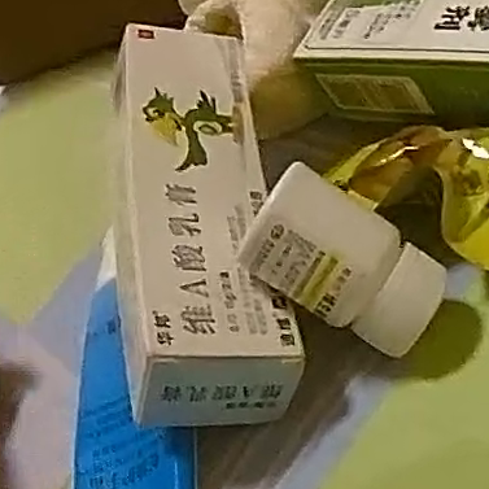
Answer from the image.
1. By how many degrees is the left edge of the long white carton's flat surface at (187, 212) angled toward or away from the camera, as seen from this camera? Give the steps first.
Normal (right, down, forward): (0.17, -0.67, -0.72)
Result: Toward by 10 degrees.
